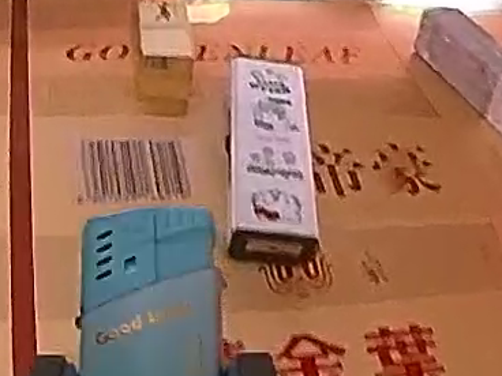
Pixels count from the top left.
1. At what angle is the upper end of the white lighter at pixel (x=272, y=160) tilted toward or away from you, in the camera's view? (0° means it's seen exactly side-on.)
away by 46°
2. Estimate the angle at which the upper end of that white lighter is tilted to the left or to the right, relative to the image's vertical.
left by 2°
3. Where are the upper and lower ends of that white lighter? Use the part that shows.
(x=268, y=56) and (x=274, y=264)
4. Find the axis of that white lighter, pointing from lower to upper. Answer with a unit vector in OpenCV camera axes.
(0.00, -0.73, 0.69)
